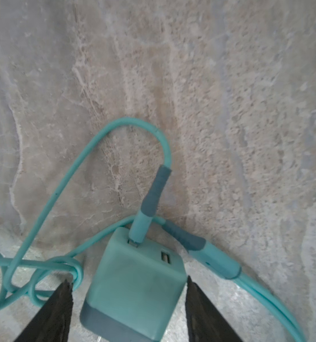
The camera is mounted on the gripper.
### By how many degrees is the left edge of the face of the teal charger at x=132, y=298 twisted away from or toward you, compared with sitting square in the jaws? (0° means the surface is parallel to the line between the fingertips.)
away by 4°

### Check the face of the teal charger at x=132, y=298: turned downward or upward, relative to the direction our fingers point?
up

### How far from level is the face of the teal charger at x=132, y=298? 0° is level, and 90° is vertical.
8°

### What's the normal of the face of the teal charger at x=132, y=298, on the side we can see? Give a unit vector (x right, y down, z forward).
(0.10, -0.04, -0.99)

